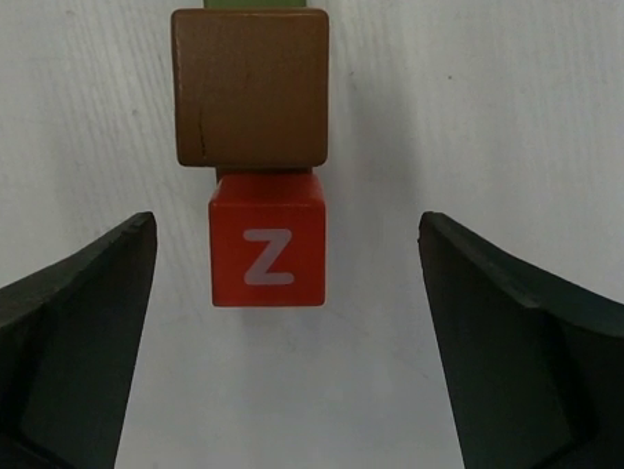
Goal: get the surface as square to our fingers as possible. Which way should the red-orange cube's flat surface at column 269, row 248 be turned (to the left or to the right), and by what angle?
Turn it to the left by 1°.
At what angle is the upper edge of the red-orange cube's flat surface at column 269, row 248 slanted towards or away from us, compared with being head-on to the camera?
Towards us by 21°.
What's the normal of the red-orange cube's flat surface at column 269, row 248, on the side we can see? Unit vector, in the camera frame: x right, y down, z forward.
x=0.04, y=0.34, z=-0.94
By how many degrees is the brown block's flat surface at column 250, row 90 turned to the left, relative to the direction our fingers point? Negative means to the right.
-1
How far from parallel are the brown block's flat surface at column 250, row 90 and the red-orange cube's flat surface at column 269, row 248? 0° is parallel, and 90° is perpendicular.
1°.
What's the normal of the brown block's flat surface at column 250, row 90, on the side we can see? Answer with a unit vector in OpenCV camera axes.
x=0.03, y=0.35, z=-0.94
